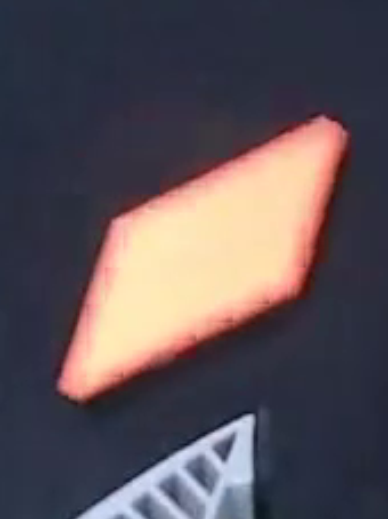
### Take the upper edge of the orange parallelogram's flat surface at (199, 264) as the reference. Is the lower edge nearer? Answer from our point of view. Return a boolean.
true

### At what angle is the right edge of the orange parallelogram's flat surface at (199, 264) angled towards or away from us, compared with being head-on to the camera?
3 degrees towards us

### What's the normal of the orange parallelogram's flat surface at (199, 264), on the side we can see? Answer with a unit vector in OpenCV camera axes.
(-0.05, -0.21, -0.98)

